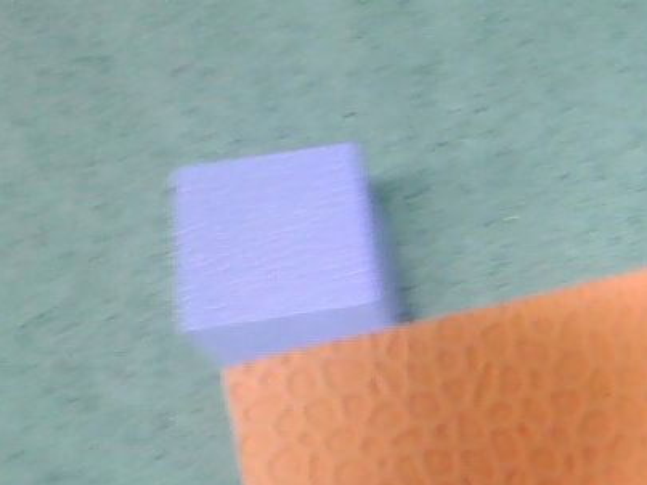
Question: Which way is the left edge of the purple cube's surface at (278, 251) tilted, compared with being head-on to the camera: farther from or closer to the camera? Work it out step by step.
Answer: Normal (right, down, forward): [-0.25, -0.47, -0.85]
Result: Farther.

